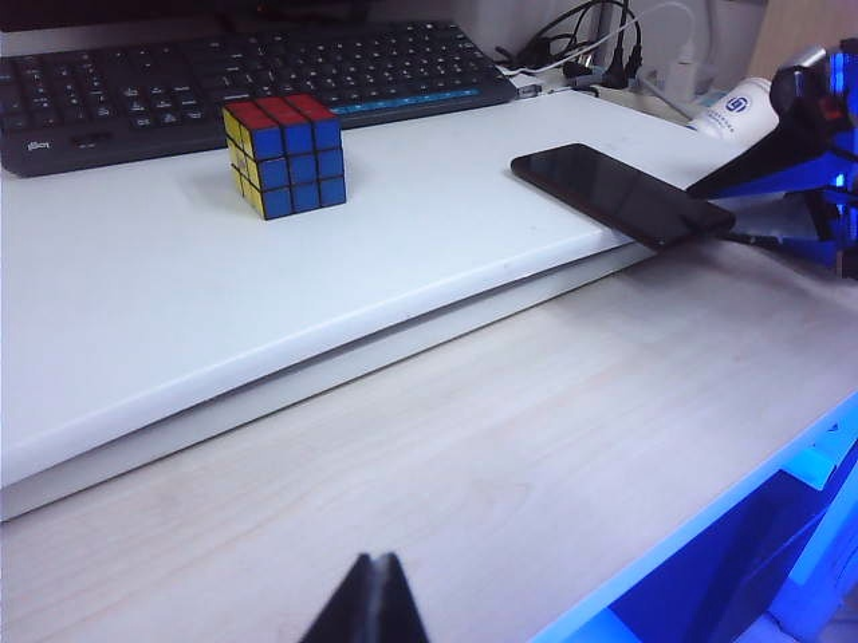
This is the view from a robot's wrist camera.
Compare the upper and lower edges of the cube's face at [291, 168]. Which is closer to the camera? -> Upper.
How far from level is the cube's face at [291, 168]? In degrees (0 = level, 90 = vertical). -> 86°.
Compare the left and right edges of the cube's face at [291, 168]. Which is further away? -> Right.
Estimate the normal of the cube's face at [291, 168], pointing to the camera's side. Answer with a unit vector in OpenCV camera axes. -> [0.51, 0.46, -0.72]
